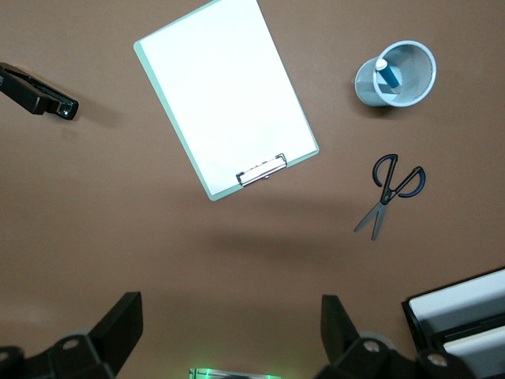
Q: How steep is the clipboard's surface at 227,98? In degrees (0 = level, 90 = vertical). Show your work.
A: Normal (right, down, forward): [-0.04, 0.17, -0.98]
Up: [-0.04, 0.18, -0.98]
Result: 0 degrees
